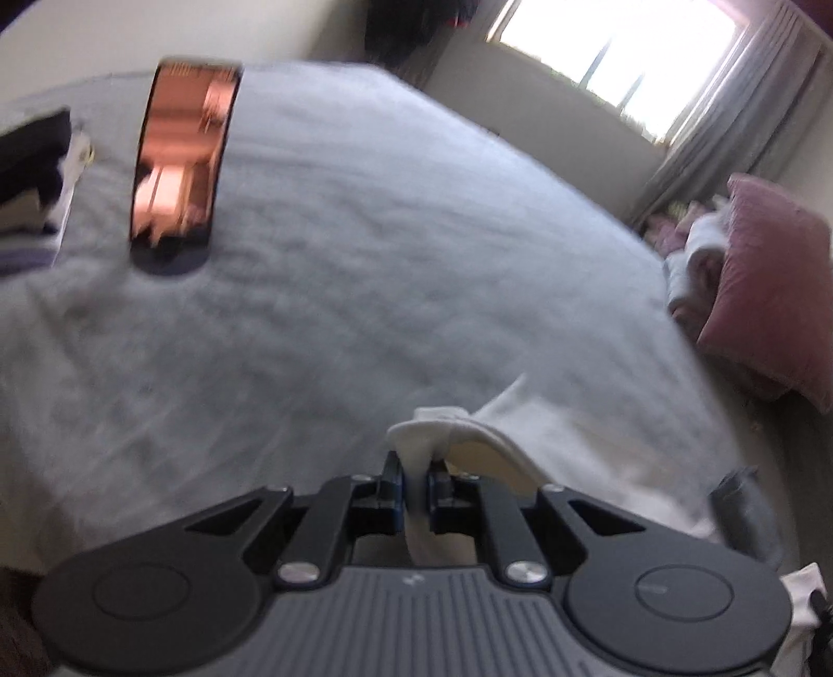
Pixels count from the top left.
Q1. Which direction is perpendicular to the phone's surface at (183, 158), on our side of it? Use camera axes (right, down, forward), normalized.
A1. (0.53, 0.47, -0.71)

